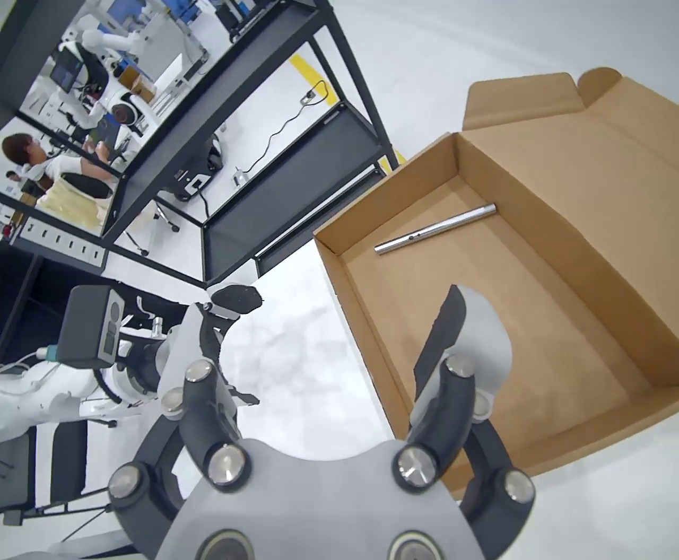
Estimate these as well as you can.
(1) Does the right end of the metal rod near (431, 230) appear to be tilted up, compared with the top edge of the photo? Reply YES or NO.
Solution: YES
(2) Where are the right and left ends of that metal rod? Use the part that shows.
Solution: (496, 207) and (375, 251)
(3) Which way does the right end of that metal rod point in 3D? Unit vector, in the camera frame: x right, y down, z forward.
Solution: [0.87, -0.29, -0.41]
